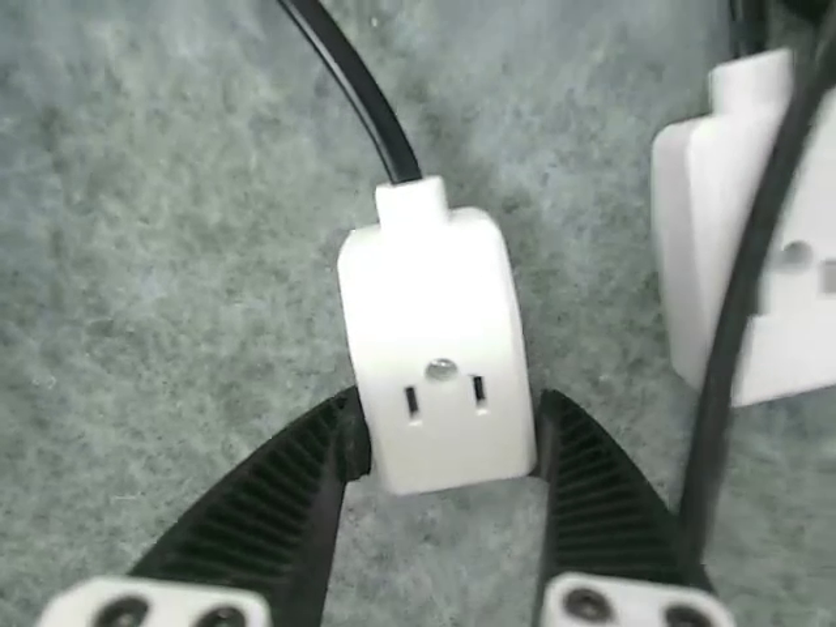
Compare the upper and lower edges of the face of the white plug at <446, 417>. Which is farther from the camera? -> The lower edge
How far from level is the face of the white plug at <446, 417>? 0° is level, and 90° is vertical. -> 2 deg
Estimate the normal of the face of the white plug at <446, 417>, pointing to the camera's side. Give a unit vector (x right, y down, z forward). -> (-0.03, 0.35, -0.94)
